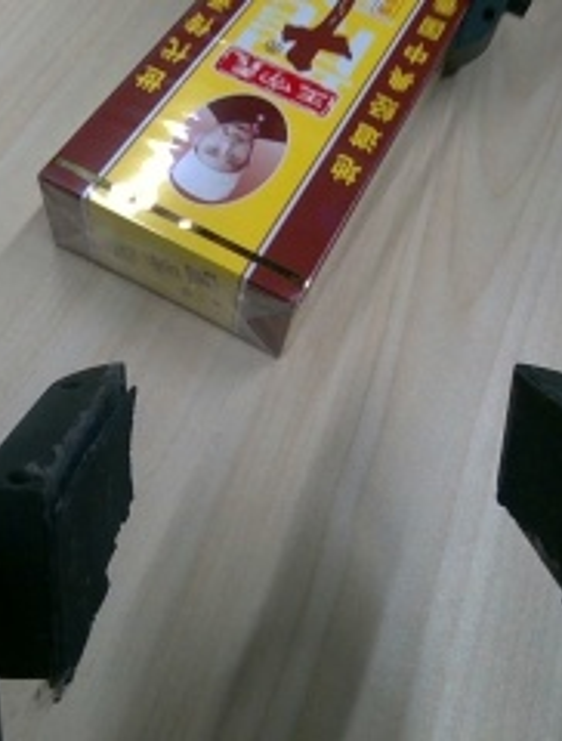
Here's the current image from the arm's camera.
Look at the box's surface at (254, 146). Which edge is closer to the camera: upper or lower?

the lower edge

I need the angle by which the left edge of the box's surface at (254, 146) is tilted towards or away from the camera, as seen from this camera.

towards the camera by 10°

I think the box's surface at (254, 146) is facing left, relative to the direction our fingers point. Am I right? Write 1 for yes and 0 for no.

0

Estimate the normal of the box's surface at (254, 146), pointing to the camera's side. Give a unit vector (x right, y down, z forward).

(0.16, -0.42, -0.89)

